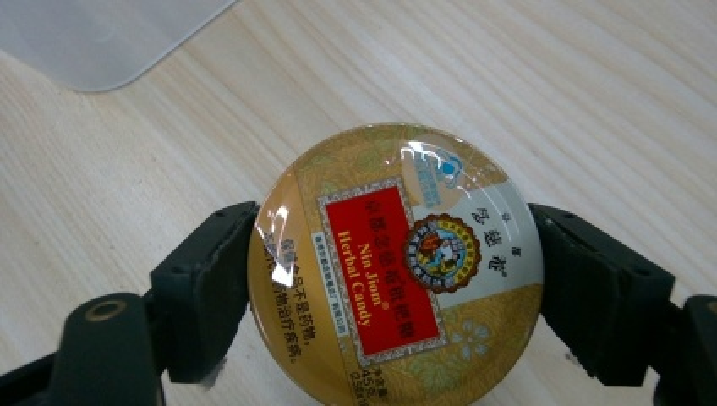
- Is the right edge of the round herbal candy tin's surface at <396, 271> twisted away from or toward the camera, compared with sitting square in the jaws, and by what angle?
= Toward by 1 degree
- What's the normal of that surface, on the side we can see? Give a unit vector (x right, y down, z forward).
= x=-0.01, y=-0.10, z=-0.99
